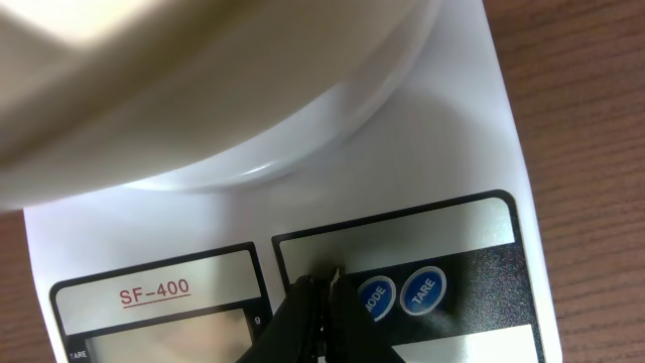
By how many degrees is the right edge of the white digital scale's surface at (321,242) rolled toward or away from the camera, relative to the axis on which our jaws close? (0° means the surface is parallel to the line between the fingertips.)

5 degrees toward

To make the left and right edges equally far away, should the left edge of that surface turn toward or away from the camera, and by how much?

Turn it 6 degrees toward the camera

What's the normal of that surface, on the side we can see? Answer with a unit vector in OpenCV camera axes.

[-0.09, 0.05, -0.99]

